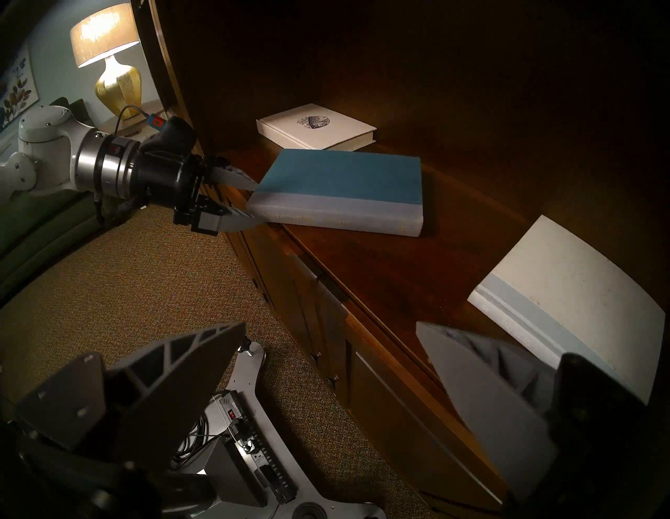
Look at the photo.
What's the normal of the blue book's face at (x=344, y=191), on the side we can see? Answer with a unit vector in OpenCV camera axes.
[-0.05, -0.62, -0.79]
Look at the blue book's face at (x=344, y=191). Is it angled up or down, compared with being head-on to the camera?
Up.
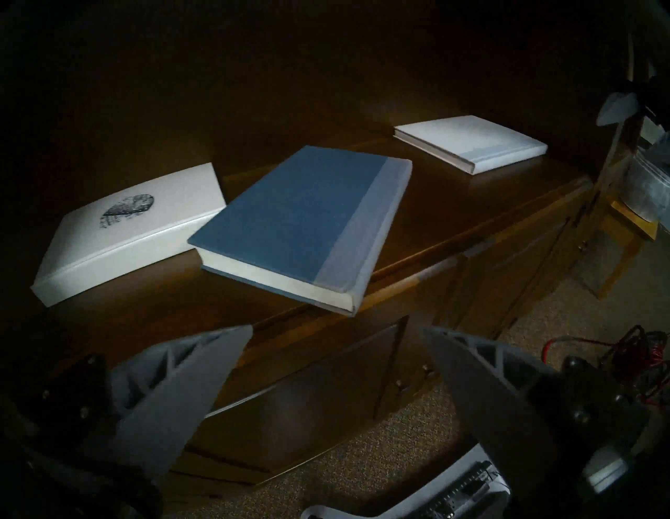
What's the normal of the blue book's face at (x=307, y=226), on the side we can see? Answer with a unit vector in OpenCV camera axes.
[-0.01, -0.70, -0.71]
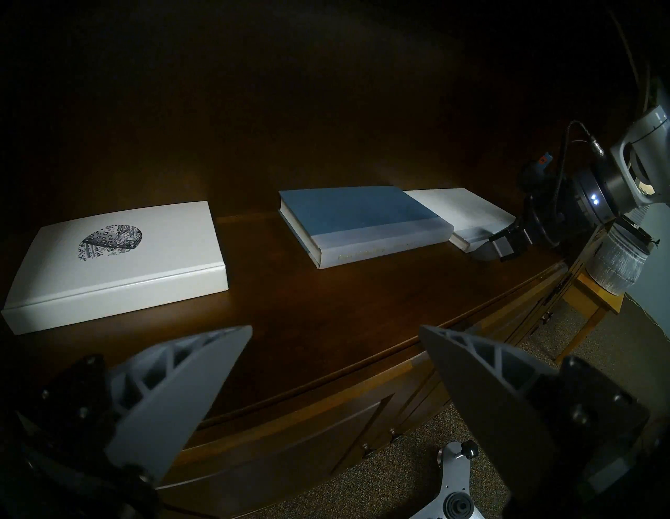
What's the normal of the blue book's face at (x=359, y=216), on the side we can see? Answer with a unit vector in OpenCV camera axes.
[0.17, -0.77, -0.61]
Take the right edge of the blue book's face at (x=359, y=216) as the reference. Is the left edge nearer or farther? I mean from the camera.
Nearer.
